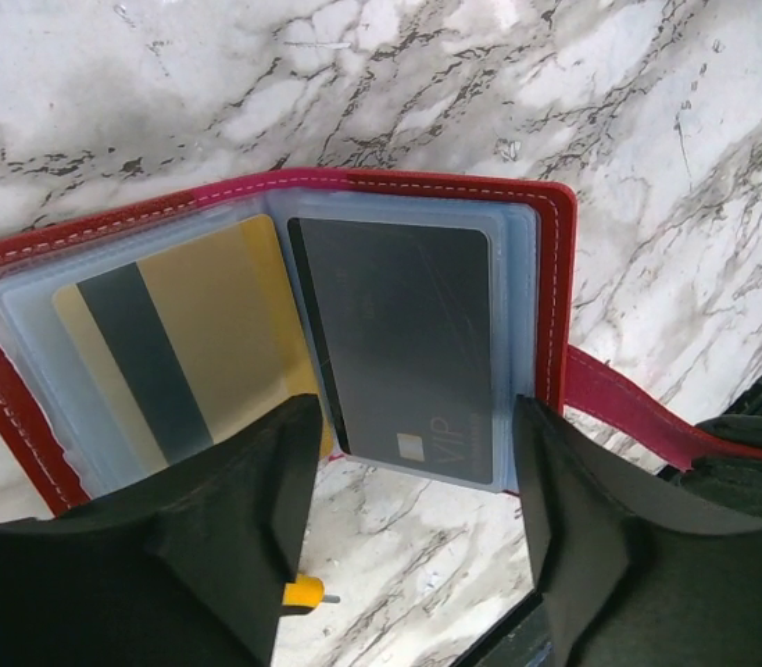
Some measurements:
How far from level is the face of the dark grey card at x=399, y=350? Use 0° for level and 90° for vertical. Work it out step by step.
Normal (right, down, forward): [-0.44, 0.52, -0.73]
Up: [0.50, 0.40, -0.77]
Result: 56 deg
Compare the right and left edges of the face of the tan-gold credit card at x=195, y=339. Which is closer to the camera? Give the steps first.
Normal (right, down, forward): [0.67, 0.28, -0.69]
Result: left
